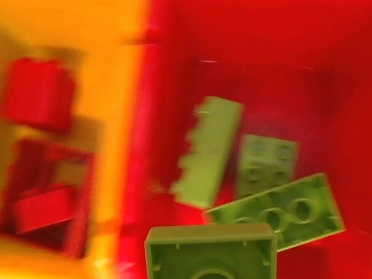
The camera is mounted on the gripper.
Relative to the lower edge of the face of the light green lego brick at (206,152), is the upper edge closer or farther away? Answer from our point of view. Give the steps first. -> Normal (right, down, forward): x=-0.19, y=-0.18, z=-0.96
Result: Farther away
